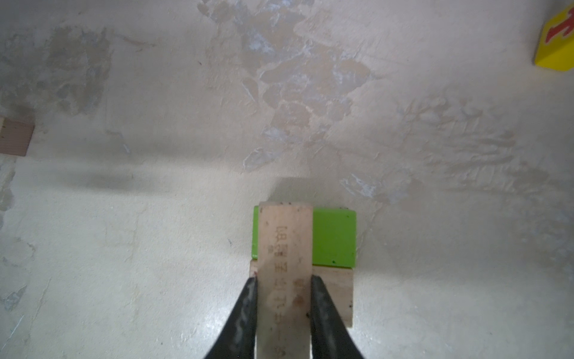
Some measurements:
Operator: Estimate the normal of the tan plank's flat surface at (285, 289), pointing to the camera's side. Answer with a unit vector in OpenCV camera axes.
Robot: x=0.04, y=-0.04, z=-1.00
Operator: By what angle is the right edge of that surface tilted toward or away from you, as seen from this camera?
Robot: Away by 2 deg
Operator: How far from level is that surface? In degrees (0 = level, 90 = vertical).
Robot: 10 deg
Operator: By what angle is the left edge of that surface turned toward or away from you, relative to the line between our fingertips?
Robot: Toward by 1 deg
